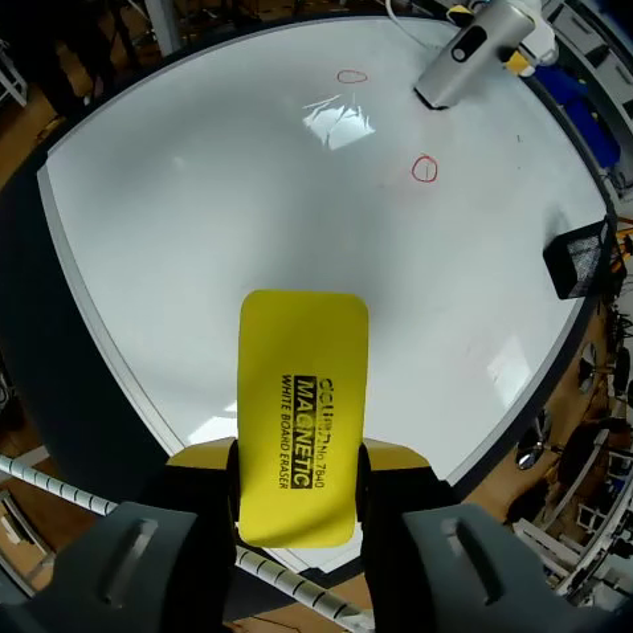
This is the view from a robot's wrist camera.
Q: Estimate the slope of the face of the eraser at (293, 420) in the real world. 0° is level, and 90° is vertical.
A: 5 deg
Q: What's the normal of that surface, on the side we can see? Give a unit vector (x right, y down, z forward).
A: (0.10, -0.13, -0.99)
